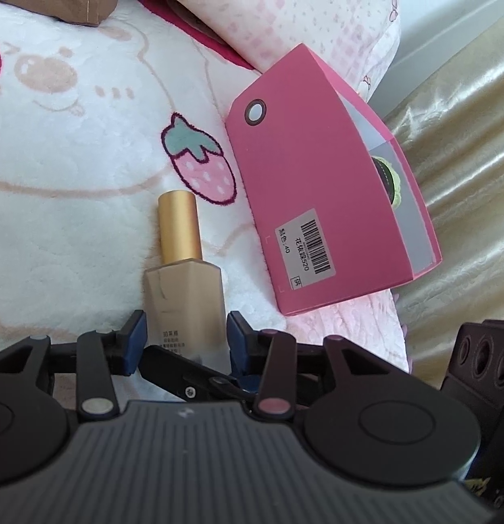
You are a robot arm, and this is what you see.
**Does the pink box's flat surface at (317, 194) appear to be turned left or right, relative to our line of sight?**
left

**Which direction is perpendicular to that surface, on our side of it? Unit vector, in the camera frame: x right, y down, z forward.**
[-0.66, 0.03, -0.75]

